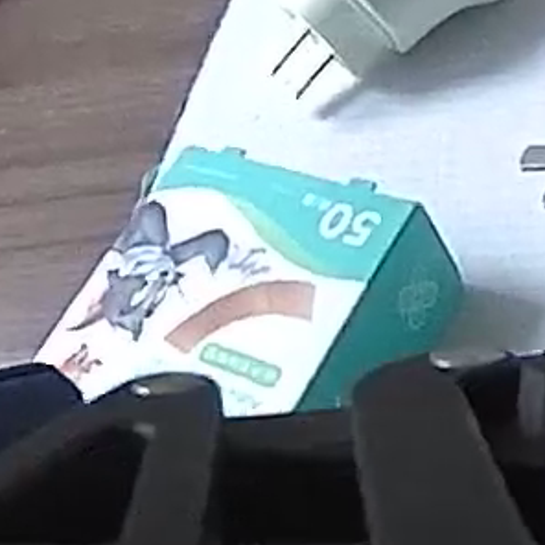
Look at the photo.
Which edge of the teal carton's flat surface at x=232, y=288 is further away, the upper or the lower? The upper edge.
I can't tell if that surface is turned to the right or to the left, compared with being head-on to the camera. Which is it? To the left.
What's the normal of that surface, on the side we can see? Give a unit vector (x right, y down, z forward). x=-0.41, y=-0.60, z=-0.69
